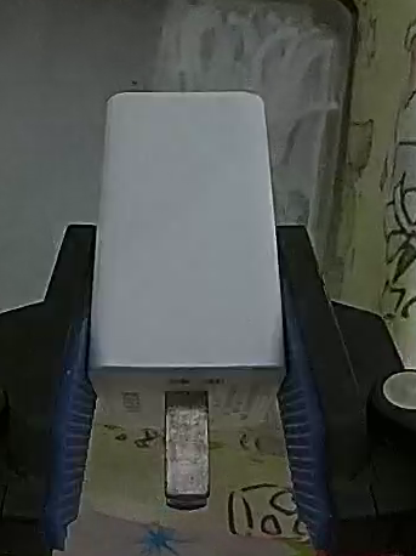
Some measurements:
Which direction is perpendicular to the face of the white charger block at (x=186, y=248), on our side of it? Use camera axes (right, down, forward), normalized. [0.03, -0.39, -0.92]
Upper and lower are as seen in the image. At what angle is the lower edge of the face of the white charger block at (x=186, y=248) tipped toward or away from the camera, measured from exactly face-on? toward by 25°
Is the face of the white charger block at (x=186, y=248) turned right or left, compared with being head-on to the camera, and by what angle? right by 1°
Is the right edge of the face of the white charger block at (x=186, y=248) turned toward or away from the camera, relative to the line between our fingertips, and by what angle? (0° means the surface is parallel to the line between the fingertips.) 0°
